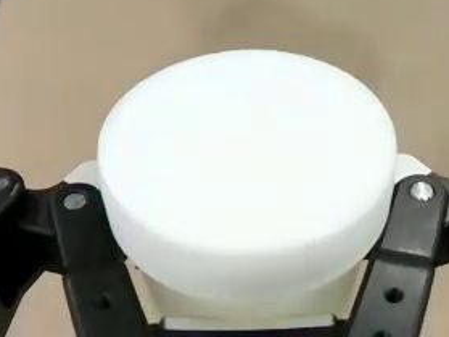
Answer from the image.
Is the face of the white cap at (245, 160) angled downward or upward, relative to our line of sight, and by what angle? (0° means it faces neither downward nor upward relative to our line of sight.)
40° upward

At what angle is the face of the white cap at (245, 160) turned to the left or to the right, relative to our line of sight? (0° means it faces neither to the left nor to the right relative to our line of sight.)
4° to the left

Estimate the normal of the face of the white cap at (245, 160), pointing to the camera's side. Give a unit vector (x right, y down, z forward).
x=-0.08, y=-0.63, z=-0.77

